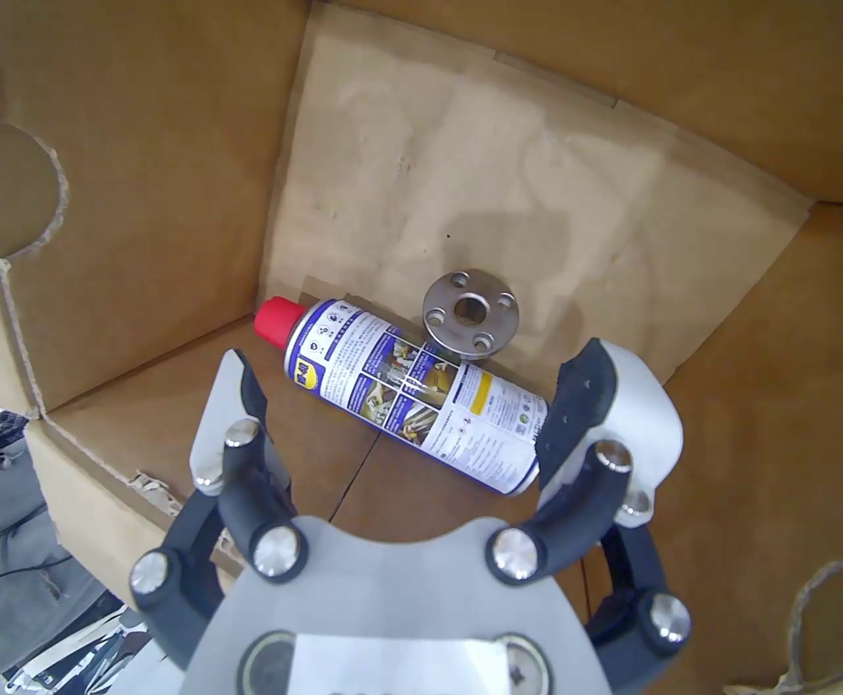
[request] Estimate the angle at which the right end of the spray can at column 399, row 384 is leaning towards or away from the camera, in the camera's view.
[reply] 6 deg towards the camera
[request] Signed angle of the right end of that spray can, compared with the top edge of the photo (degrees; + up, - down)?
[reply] -29
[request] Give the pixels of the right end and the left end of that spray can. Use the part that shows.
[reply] column 542, row 462 and column 260, row 308
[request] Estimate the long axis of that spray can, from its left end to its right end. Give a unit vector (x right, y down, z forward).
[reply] [0.88, 0.47, -0.07]
